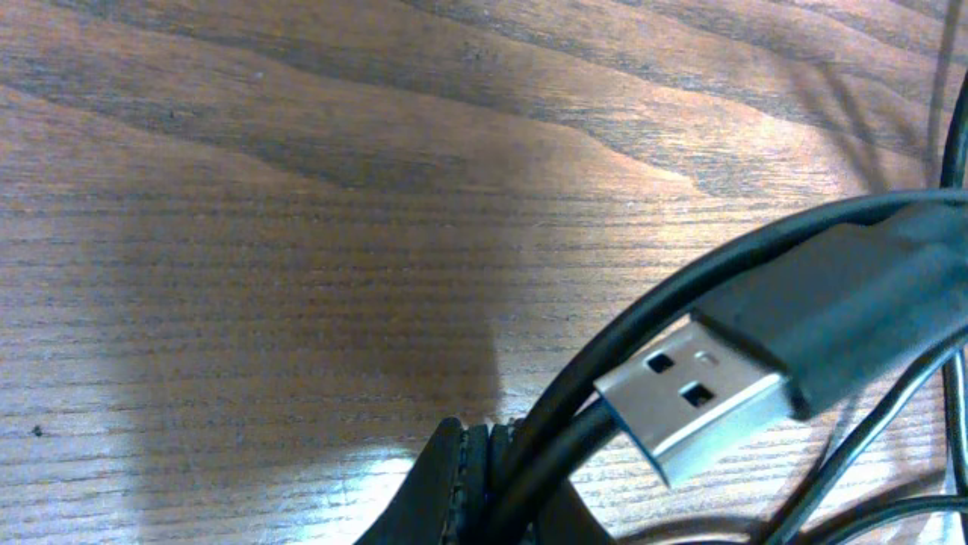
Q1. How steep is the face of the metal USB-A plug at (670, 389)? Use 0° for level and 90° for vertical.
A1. 69 deg

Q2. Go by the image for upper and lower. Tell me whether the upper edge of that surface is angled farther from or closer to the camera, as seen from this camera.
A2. farther

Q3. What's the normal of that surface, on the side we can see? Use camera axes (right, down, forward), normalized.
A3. [-0.38, -0.74, -0.56]

